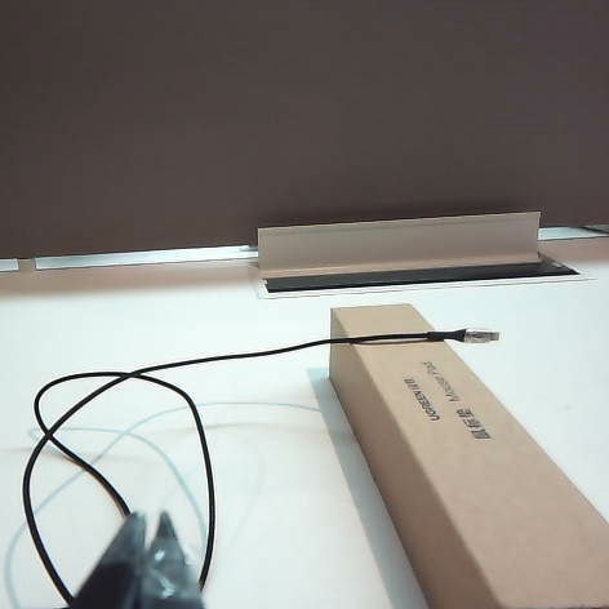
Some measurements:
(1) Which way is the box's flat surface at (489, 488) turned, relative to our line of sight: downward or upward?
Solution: up
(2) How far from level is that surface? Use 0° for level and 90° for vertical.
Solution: 1°
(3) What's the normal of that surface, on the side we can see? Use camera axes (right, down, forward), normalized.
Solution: (-0.01, -0.92, -0.39)
